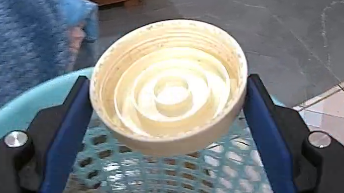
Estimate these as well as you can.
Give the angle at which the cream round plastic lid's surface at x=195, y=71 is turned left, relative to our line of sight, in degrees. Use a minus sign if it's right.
9

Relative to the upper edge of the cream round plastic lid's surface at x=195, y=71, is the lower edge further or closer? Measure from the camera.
closer

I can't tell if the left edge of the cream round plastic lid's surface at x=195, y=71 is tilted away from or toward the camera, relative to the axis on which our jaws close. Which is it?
away

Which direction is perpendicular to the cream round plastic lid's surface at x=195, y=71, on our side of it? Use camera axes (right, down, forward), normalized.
(-0.18, -0.52, -0.83)

